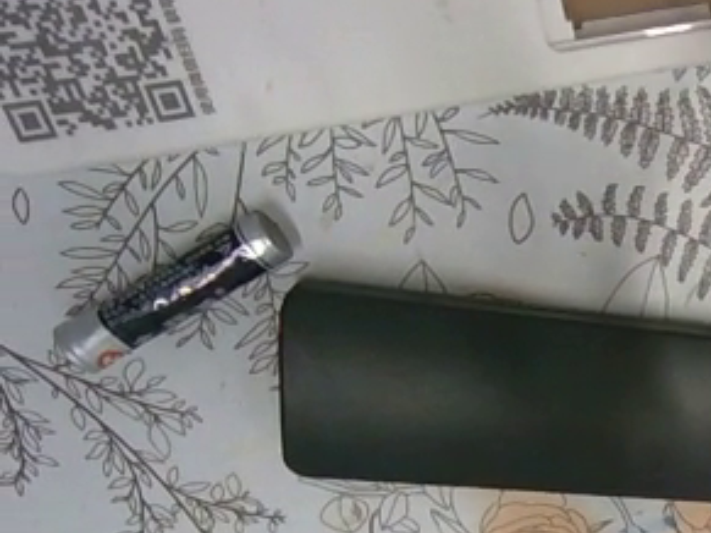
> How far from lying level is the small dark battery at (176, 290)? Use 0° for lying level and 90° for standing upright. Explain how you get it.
Ends: left (62, 356); right (281, 229)
Axis, right to left (right, down, forward): x=-0.82, y=0.53, z=0.21
Up: x=-0.13, y=0.23, z=-0.97
Result: 1 degree
